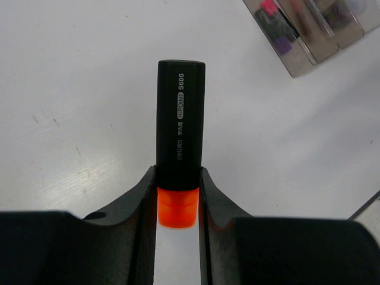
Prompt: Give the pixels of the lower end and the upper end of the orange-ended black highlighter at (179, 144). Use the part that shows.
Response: (178, 228) and (180, 60)

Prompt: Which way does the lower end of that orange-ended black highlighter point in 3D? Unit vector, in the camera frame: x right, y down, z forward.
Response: [-0.02, 0.94, 0.33]

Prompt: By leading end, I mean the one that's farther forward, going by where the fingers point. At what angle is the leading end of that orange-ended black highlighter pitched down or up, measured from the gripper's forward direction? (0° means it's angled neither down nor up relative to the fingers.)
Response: 59° up

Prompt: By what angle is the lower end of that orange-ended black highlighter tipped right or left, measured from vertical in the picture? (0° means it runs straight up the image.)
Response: 1° left

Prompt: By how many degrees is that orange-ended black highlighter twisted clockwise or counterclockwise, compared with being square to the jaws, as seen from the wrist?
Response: 1° clockwise

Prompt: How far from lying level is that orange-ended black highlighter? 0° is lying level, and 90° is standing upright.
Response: 28°

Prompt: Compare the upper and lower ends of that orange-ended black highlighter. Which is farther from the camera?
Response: the lower end

